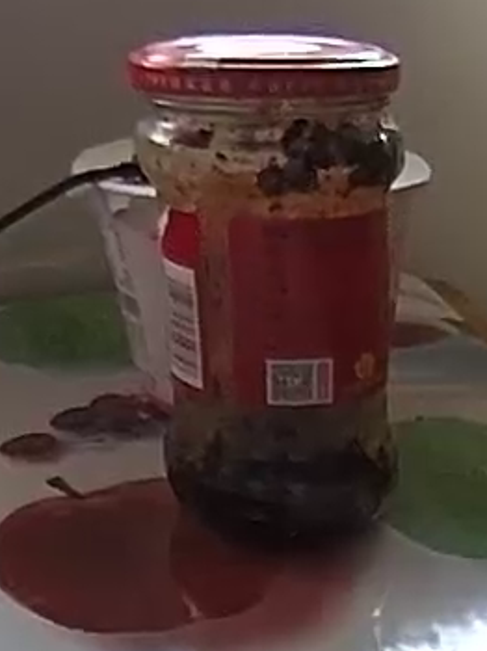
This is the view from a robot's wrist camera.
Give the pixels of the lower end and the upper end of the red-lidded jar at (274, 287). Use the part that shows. (258, 544) and (282, 33)
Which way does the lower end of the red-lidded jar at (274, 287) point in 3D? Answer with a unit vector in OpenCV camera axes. (-0.05, 0.94, 0.34)
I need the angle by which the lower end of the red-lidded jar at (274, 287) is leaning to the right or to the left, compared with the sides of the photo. Left by 3°
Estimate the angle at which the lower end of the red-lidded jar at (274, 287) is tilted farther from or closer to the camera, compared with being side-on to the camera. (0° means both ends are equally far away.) Farther by 19°
